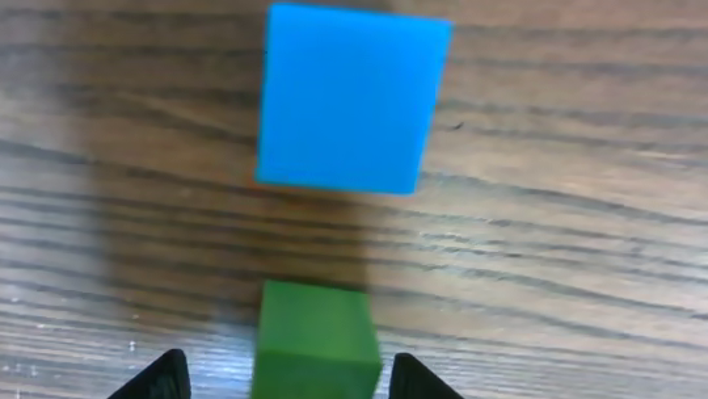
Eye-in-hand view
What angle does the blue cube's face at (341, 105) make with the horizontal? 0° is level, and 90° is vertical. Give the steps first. Normal (right, down, forward): x=0.08, y=0.23, z=-0.97
Up: x=0.12, y=0.31, z=-0.94
Result: 6 degrees
